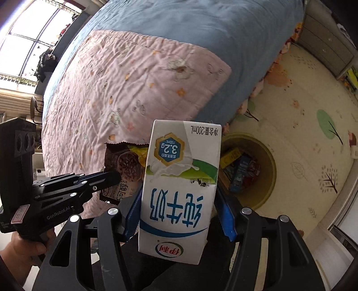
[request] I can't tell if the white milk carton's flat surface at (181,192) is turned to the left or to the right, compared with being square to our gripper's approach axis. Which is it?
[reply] to the left
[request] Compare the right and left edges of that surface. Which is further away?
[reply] the left edge
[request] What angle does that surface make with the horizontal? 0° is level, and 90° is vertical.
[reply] 16 deg
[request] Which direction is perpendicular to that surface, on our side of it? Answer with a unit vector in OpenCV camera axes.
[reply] (-0.17, -0.21, -0.96)
